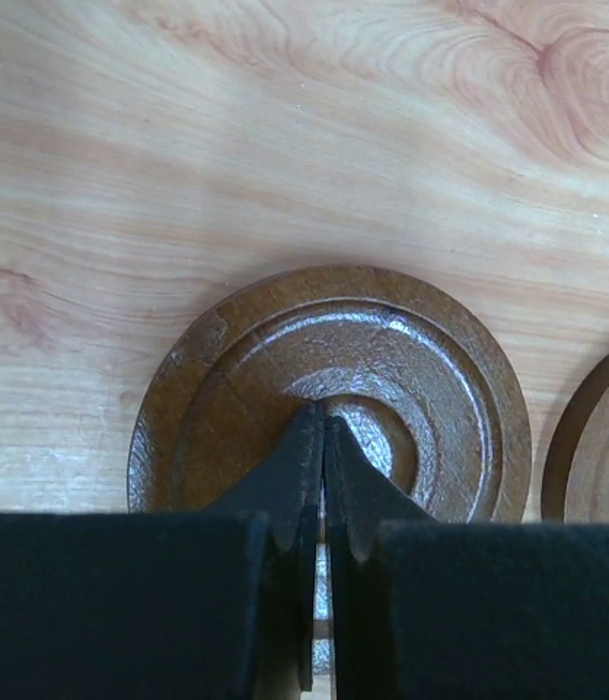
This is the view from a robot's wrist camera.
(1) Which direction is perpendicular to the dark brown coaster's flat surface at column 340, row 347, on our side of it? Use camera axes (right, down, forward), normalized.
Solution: x=0.17, y=0.10, z=-0.98
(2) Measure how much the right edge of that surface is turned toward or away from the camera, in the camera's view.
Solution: away by 14°
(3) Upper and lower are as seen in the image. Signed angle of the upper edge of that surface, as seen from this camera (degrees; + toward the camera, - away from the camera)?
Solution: 5
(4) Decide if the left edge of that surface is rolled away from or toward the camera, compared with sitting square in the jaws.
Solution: toward
